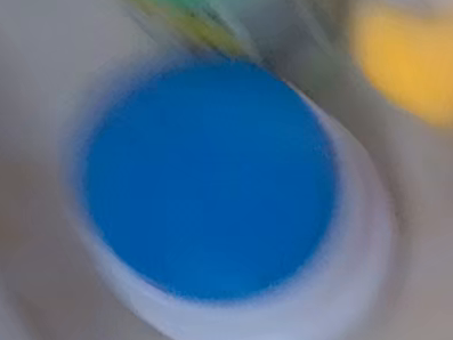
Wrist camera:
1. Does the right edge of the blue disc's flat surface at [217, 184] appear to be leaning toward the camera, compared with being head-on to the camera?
yes
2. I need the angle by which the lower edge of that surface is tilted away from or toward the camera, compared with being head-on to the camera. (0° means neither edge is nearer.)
28 deg toward
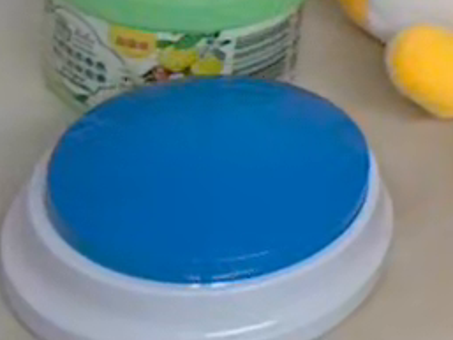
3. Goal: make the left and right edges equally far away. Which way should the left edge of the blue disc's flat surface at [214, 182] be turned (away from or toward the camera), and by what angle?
turn it 4 deg away from the camera
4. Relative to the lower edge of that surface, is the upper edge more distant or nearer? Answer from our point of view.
more distant
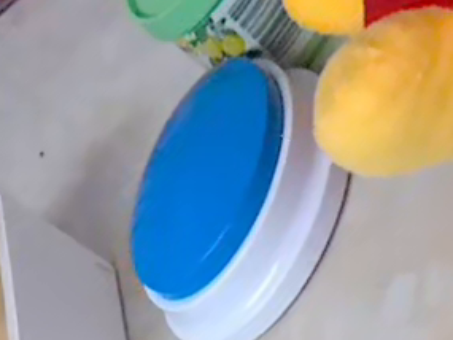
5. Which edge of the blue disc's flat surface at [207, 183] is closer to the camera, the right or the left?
right
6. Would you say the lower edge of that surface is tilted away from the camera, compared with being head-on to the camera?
no
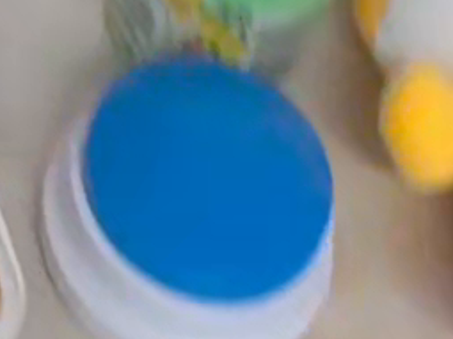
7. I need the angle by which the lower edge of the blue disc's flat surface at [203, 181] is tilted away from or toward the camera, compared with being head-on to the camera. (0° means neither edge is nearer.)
34 deg toward
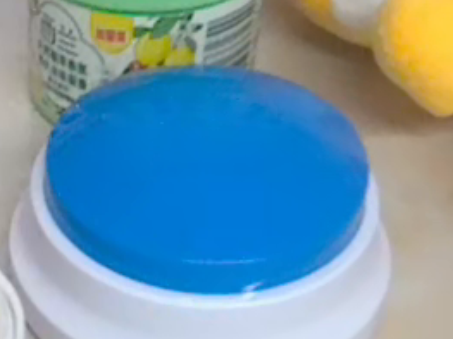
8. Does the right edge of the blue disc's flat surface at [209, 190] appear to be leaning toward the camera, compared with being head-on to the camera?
no
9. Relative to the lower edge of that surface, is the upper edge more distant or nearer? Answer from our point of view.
more distant
